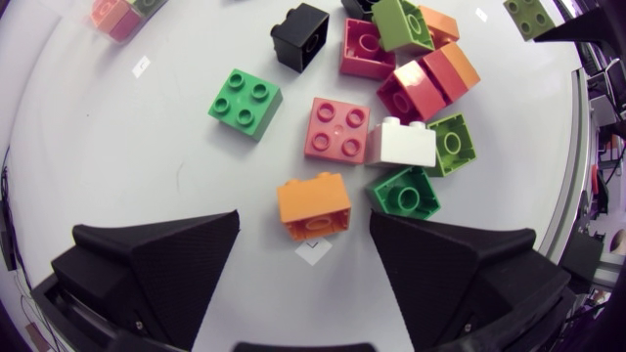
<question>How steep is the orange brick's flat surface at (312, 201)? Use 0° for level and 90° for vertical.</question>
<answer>26 degrees</answer>
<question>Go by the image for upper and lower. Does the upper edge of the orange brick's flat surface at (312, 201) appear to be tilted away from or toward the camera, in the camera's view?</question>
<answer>Away from the camera</answer>
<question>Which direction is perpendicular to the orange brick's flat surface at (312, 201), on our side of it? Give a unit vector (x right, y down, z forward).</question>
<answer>(-0.10, -0.42, -0.90)</answer>
